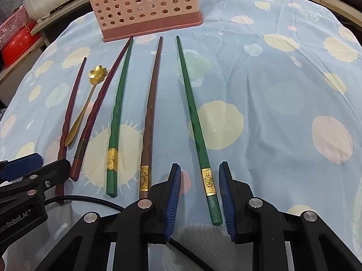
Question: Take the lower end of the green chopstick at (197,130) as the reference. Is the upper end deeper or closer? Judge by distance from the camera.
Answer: deeper

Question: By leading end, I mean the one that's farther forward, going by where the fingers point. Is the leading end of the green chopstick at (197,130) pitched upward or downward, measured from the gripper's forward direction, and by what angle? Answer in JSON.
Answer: {"direction": "up", "degrees": 39}

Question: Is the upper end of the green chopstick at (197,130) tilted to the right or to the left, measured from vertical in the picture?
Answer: left

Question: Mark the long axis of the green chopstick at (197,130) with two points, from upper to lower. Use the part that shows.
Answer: (177,35) and (218,225)

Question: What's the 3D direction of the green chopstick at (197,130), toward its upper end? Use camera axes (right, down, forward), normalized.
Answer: x=-0.12, y=-0.83, z=0.55

